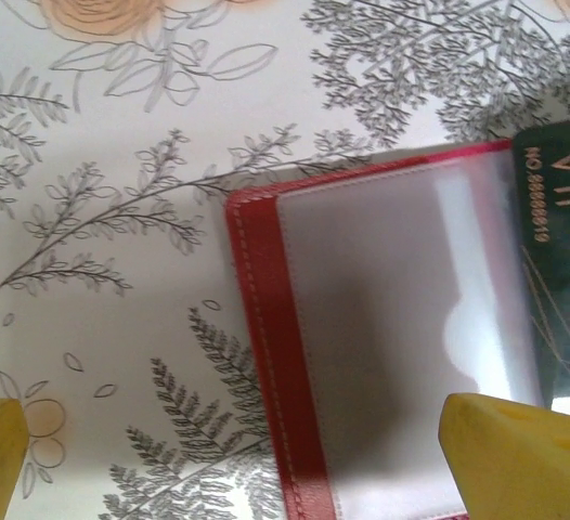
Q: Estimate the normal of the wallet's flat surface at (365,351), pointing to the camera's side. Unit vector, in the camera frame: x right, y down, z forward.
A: (0.14, 0.03, -0.99)
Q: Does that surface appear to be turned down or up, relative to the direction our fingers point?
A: Up.
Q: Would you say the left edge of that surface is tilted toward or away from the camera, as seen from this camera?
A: Toward.
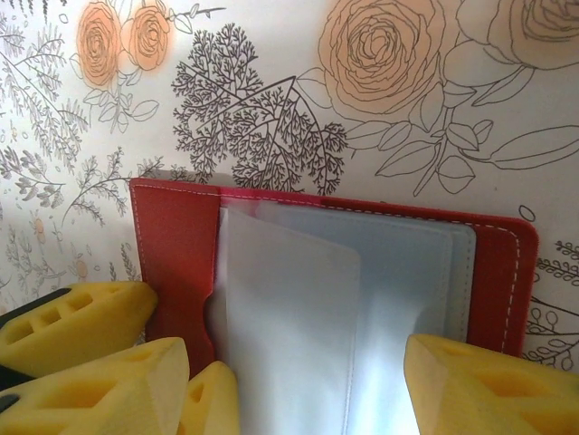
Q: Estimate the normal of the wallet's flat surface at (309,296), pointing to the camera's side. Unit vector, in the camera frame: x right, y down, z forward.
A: (-0.58, 0.15, -0.80)
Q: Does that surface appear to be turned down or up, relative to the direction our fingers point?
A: Up.
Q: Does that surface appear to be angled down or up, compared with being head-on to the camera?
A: Down.
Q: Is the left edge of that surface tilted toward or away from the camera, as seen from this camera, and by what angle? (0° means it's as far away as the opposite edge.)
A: Away by 35°.
